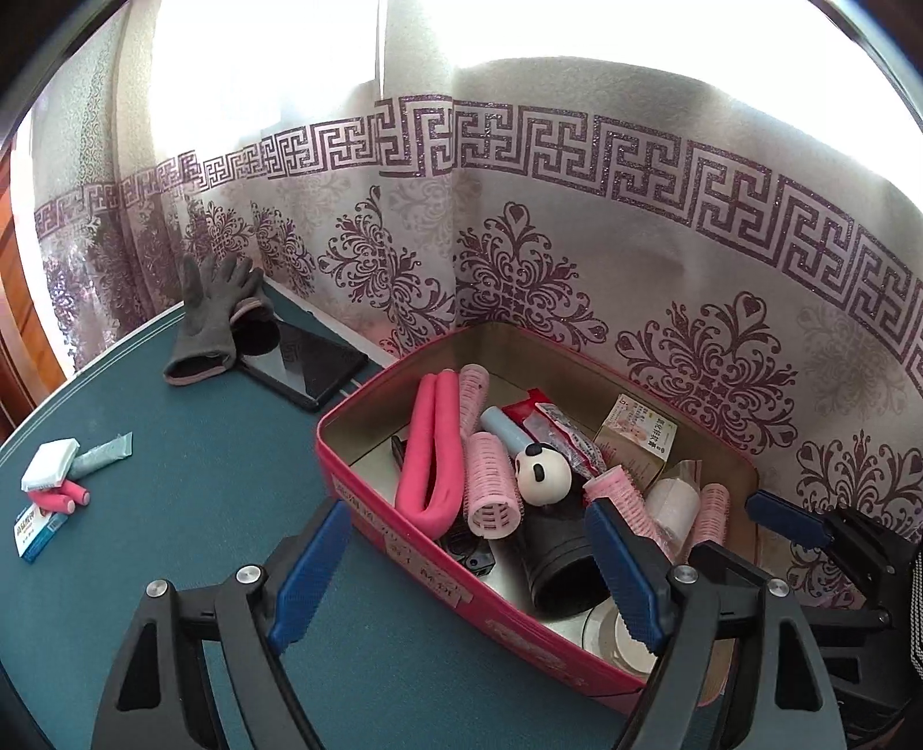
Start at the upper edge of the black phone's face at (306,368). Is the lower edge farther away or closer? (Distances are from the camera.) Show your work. Normal (right, down, forward): x=0.07, y=-0.74, z=-0.67
Result: closer
